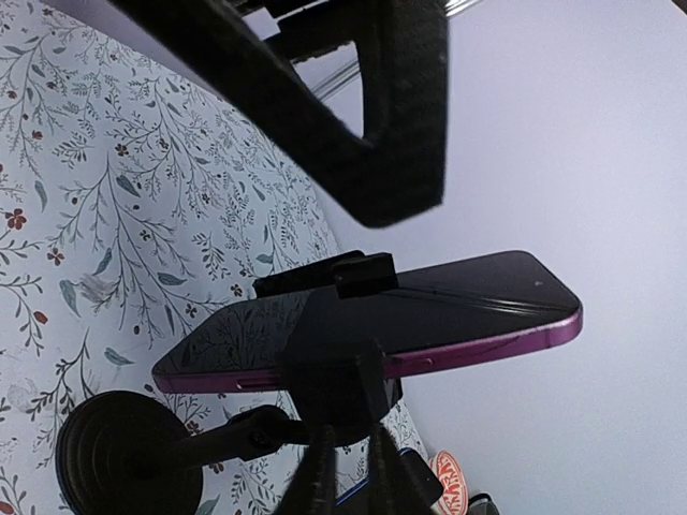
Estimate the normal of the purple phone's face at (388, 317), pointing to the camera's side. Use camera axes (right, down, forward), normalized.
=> x=-0.28, y=-0.92, z=-0.26
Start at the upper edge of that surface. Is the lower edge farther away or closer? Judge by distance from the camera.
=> Closer.
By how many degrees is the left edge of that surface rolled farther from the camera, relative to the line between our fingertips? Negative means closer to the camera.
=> 14
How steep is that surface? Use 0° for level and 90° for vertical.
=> 71°.
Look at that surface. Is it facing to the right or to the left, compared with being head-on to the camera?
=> Left.
